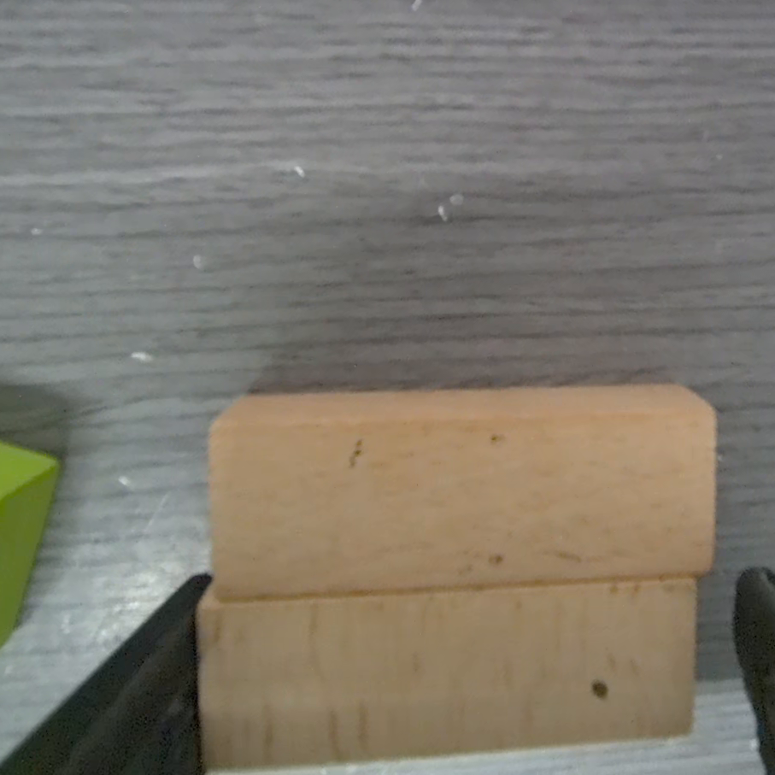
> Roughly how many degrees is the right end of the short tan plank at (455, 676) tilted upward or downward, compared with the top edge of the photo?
3° up.
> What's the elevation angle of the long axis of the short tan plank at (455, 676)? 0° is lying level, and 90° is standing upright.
1°.
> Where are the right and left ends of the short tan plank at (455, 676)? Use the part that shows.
(708, 661) and (182, 690)
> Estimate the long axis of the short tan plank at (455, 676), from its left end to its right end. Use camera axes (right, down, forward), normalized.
(1.00, 0.01, -0.10)
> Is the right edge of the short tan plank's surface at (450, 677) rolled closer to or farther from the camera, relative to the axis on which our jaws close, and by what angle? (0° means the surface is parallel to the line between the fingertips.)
5° farther.
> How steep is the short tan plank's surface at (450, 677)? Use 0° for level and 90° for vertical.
2°.
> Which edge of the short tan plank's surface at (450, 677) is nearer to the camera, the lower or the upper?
Upper.
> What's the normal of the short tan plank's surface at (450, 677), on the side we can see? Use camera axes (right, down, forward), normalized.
(-0.10, 0.22, -0.97)
